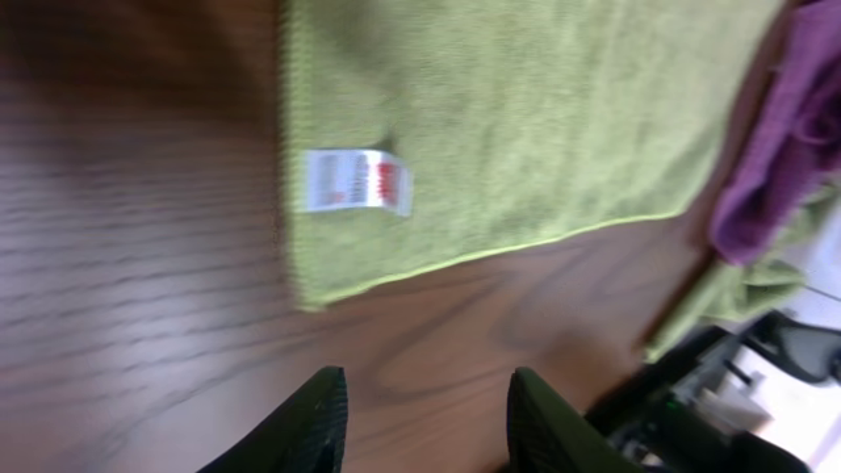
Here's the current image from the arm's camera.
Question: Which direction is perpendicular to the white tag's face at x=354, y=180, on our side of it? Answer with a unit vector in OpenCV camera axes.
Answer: x=0.63, y=0.38, z=-0.68

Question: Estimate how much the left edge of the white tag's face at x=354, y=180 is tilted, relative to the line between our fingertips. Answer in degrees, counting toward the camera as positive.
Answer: 40

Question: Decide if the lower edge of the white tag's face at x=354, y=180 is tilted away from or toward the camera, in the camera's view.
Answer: away from the camera

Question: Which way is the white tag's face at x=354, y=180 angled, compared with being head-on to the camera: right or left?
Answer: right

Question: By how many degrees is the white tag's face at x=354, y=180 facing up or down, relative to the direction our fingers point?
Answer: 3 degrees down

